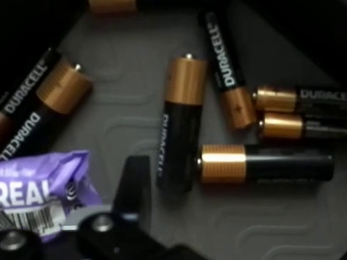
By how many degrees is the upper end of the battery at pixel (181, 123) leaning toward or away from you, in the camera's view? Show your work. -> Ends: upper (191, 54); lower (172, 192)
Axis, lower to upper (right, down, forward): [0.13, -0.98, -0.17]
Result: toward by 9°
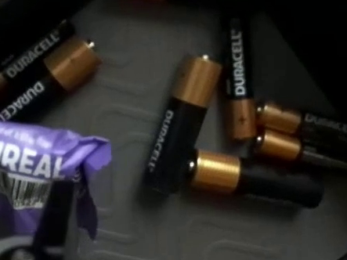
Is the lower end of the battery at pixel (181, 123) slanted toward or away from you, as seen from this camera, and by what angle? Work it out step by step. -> Ends: lower (155, 191); upper (207, 55)
Axis, upper to lower (right, down, forward): [-0.35, 0.93, 0.11]
Result: away by 5°
